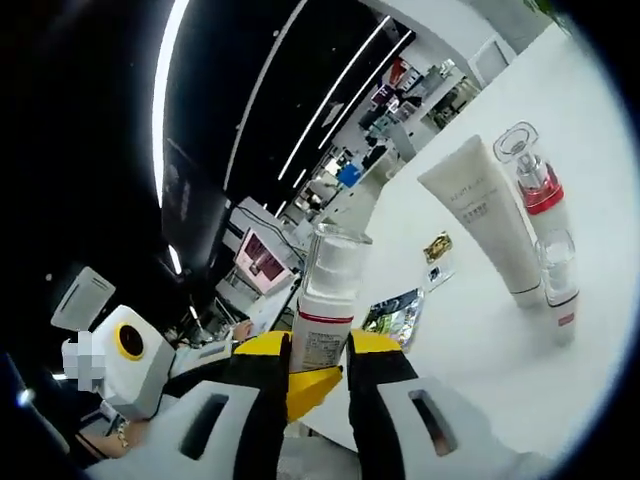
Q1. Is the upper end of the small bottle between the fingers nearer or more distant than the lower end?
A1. nearer

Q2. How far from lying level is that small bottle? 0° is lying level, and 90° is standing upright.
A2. 30 deg

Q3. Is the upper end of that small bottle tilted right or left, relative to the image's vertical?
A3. right

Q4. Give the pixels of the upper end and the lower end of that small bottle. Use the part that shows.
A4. (340,226) and (312,376)

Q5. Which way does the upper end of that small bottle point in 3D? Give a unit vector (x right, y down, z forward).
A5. [0.15, -0.98, -0.12]

